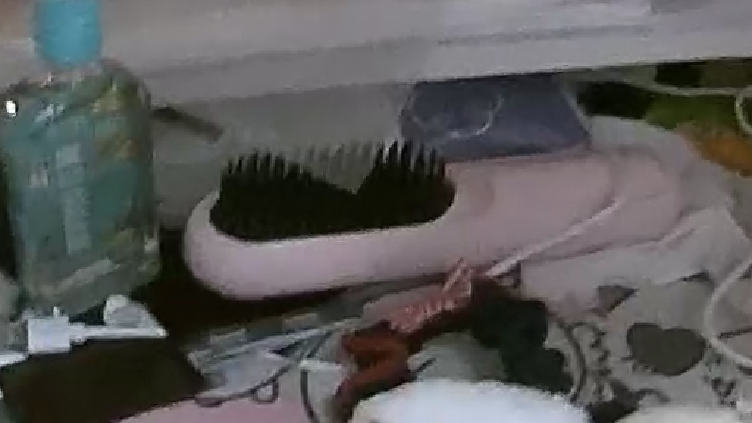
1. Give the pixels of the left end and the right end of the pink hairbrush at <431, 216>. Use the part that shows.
<181, 234> and <680, 195>
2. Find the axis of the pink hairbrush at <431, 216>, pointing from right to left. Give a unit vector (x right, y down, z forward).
[-0.95, 0.07, -0.30]
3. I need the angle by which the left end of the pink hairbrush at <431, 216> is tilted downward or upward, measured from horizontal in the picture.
Down by 4 degrees.
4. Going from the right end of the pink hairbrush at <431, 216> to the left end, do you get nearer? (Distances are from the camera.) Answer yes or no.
Yes.
